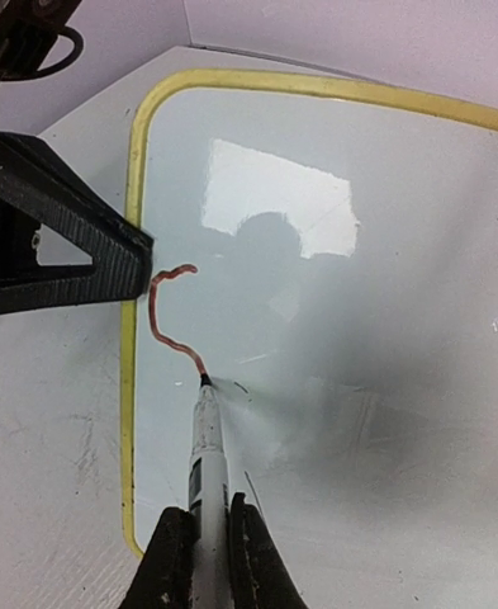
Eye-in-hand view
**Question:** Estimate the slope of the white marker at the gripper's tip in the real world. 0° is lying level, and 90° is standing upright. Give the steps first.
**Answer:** Ends: upper x=207, y=374; lower x=211, y=608
Axis, lower to upper (right, down, forward): [-0.10, -0.30, 0.95]
Up: [-0.07, -0.58, -0.81]
Result: 36 degrees

